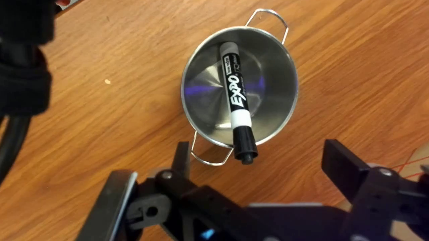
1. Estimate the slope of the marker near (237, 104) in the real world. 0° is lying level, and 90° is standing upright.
39 deg
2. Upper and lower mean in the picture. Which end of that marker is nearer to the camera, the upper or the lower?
Lower
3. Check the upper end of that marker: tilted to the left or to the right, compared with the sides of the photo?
Left
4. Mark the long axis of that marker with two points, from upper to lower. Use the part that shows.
(226, 42) and (248, 164)
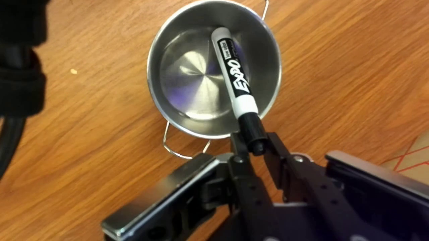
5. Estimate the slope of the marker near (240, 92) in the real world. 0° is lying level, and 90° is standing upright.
35 deg
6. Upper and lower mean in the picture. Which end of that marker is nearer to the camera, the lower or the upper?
Lower
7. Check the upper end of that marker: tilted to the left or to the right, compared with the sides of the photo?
Left
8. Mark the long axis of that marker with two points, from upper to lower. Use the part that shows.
(219, 27) and (260, 155)
